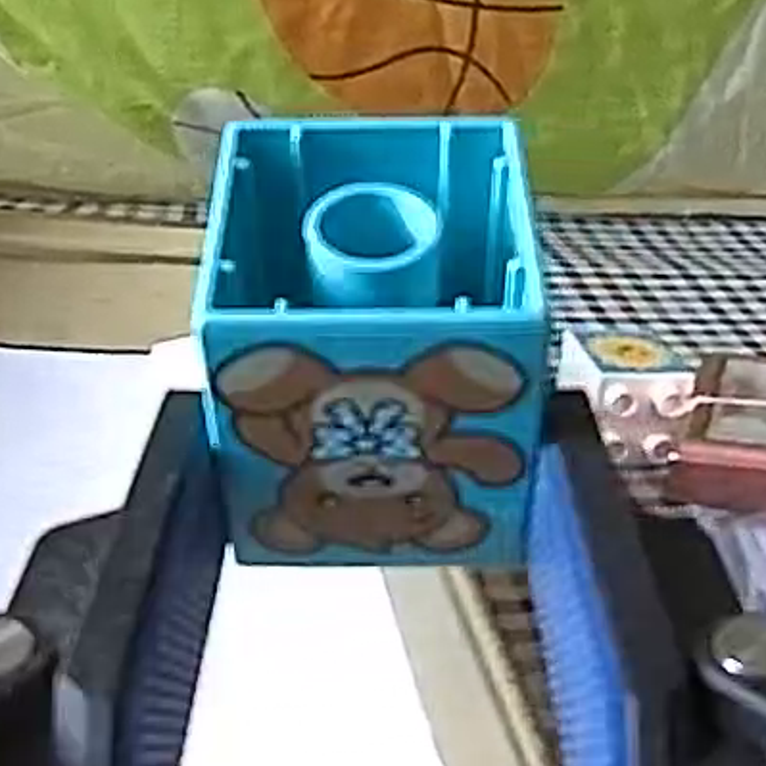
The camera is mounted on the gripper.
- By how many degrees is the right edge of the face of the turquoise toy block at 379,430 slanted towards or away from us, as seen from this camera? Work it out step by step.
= Normal (right, down, forward): (0.01, 0.69, -0.73)
Result: 1° away
